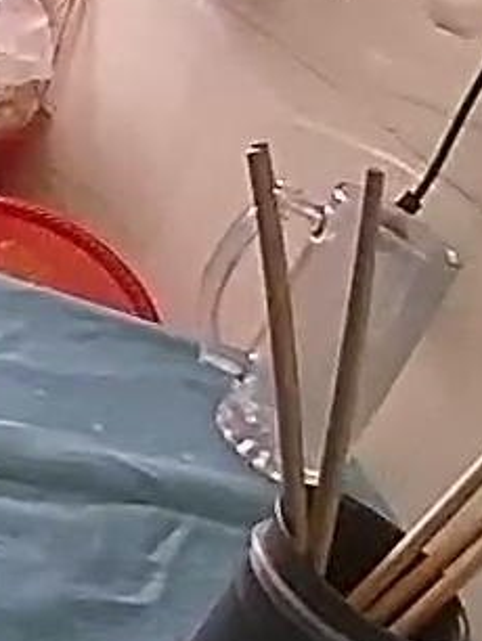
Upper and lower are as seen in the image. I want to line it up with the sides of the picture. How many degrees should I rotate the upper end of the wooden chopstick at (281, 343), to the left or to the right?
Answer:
Turn it 5° to the right.
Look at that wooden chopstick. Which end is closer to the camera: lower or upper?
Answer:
The upper end.
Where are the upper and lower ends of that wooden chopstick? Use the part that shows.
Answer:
(257, 141) and (294, 545)
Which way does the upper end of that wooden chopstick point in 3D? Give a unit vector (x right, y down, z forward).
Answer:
x=-0.09, y=-0.97, z=-0.23
